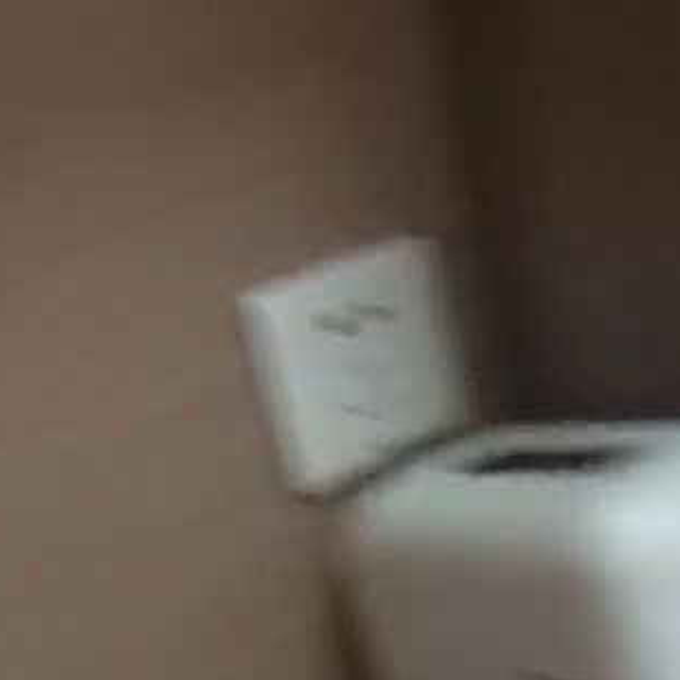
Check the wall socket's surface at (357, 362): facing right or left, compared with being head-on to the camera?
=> Right.
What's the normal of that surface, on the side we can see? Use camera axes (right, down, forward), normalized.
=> (0.52, -0.07, -0.85)
